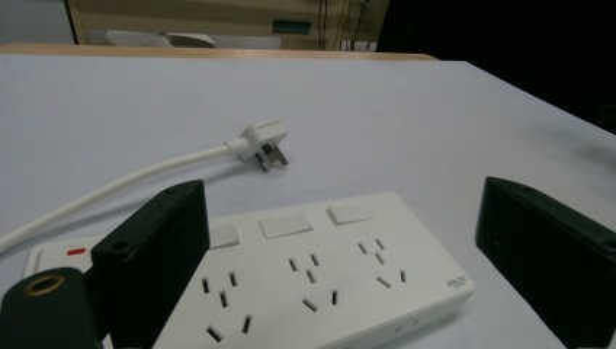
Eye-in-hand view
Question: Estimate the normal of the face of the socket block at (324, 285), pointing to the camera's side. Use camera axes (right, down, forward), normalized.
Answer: x=0.19, y=-0.77, z=-0.61

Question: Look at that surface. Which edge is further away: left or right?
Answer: the right edge

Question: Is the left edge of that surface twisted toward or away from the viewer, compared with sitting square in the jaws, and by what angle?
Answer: 11° toward the viewer

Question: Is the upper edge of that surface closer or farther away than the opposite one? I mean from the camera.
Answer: farther away

